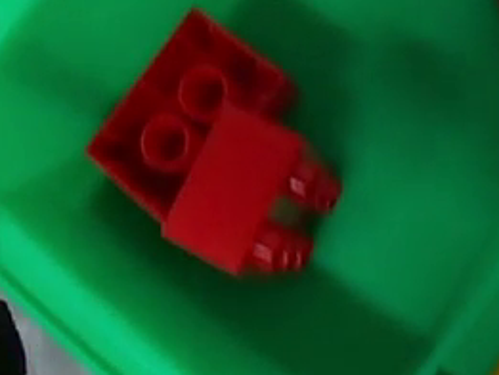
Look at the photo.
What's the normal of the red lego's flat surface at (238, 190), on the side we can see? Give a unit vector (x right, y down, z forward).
(-0.27, -0.11, -0.96)
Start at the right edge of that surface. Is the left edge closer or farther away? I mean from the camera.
farther away
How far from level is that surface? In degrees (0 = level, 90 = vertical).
2°
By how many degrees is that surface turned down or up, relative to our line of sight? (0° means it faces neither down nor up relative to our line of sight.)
up by 6°
